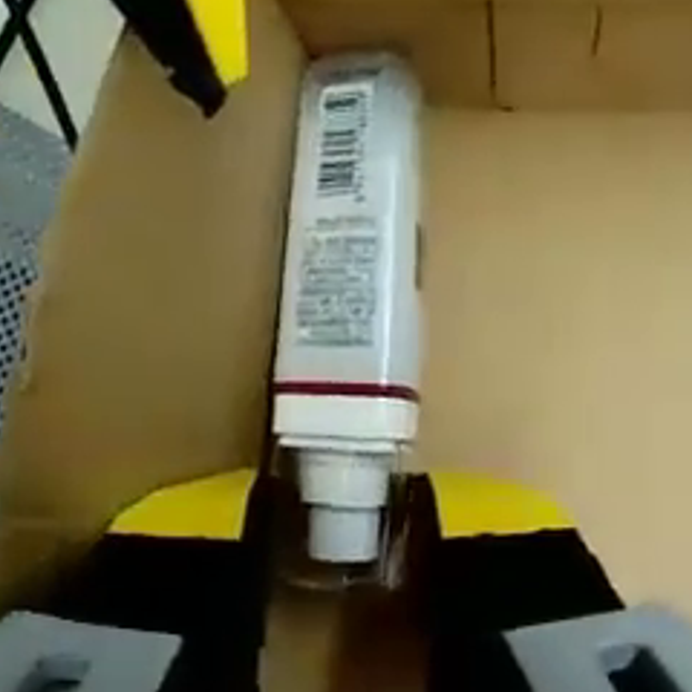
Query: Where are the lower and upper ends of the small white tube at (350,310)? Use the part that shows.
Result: (343,564) and (354,55)
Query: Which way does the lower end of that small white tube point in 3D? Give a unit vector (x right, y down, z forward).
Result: [-0.02, 1.00, -0.07]
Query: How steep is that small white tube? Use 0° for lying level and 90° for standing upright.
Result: 9°.
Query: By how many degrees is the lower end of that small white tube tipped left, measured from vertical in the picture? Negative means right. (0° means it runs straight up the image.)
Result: 1
